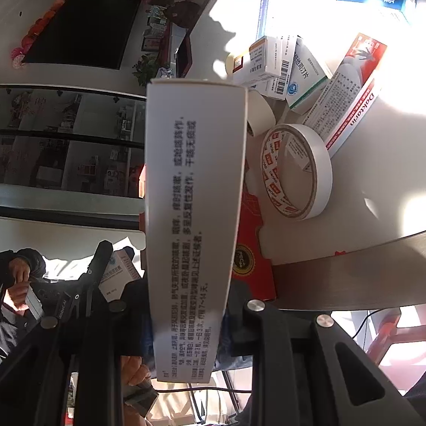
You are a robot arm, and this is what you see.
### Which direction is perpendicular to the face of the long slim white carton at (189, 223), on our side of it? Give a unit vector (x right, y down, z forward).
x=0.09, y=0.35, z=-0.93

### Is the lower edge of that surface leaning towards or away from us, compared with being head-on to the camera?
away

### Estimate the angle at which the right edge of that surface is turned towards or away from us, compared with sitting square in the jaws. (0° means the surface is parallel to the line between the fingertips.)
towards by 2°

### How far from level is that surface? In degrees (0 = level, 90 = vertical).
70°

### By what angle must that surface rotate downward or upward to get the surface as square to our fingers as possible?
turn it up by 3°

